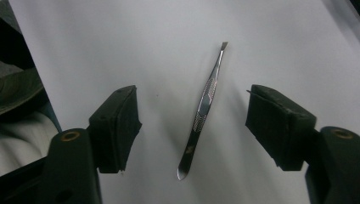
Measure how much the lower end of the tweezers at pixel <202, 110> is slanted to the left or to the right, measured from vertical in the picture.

Left by 18 degrees.

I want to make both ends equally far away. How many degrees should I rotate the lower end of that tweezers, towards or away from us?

Turn it away from us by 6 degrees.

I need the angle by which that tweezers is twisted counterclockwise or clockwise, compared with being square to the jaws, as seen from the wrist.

CW by 20 degrees.

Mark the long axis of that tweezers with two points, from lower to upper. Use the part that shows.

<180, 179> and <225, 41>

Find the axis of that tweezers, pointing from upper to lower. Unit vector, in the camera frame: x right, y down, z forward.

[-0.32, 0.94, -0.09]

